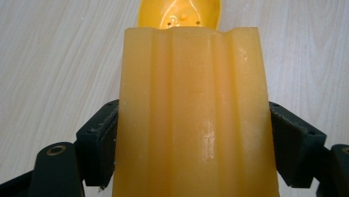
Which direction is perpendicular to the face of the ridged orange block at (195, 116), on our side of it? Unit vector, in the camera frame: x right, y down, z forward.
x=-0.02, y=-0.21, z=-0.98

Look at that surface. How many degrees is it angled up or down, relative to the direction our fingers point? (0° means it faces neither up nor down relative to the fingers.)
29° up.

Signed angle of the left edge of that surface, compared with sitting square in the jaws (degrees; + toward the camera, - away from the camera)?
-1

